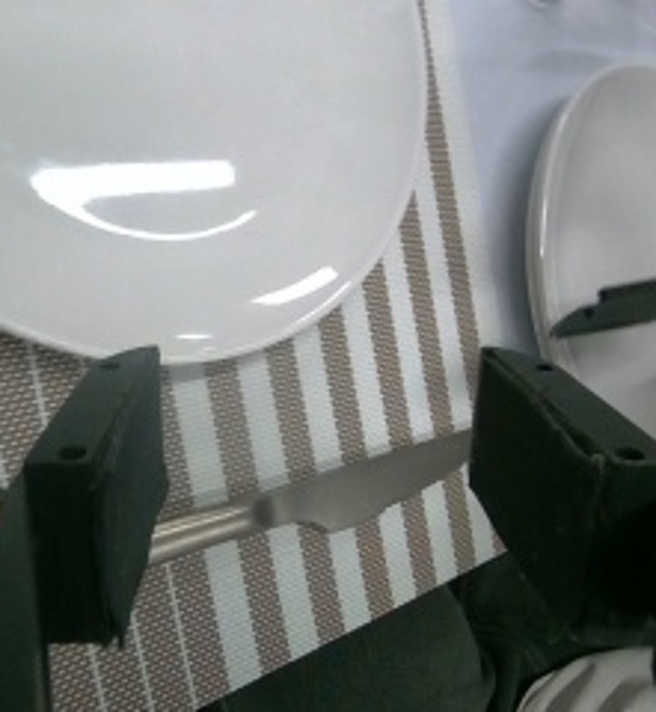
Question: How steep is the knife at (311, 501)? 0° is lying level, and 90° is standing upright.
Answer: 1°

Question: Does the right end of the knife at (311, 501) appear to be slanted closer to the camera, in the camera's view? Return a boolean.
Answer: false

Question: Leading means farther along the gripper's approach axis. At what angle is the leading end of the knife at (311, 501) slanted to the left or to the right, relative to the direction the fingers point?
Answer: to the right by 56°

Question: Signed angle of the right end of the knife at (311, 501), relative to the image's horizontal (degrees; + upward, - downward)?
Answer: 16

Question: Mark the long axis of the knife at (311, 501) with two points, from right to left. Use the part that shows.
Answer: (478, 454) and (146, 547)

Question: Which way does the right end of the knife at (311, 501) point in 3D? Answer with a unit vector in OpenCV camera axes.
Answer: [0.76, -0.09, 0.65]

